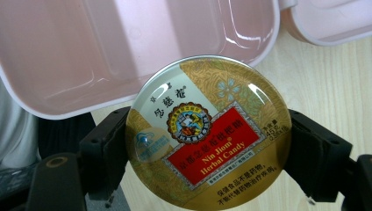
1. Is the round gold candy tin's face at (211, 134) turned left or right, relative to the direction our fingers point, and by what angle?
Left by 1°.
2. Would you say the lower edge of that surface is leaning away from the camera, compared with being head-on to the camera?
Yes.
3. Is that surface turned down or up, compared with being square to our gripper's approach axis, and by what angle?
Up by 4°.
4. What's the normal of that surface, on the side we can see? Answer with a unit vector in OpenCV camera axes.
[-0.02, 0.25, -0.97]
